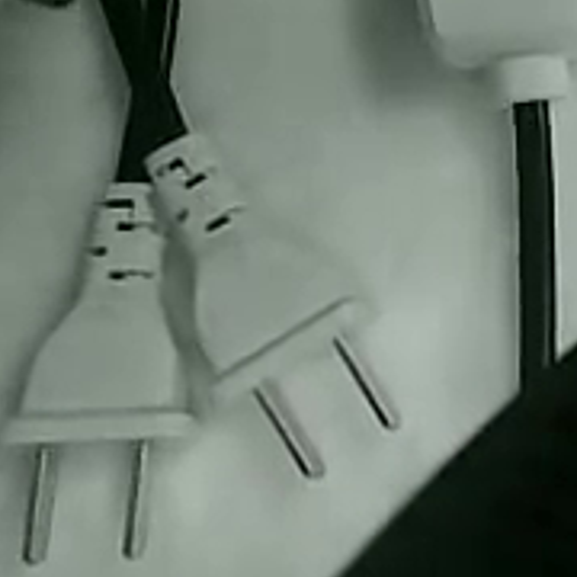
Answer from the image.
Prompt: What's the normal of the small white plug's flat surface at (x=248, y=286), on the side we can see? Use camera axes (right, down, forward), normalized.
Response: (-0.20, -0.05, -0.98)

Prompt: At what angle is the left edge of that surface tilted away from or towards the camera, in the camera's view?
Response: 13° away from the camera

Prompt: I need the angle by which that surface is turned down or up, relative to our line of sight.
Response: 3° up

